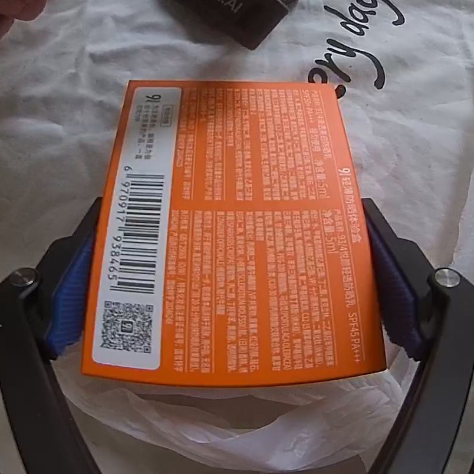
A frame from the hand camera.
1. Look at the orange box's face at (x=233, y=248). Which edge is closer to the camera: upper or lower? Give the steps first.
Normal (right, down, forward): [0.05, -0.41, -0.91]
Result: Lower.
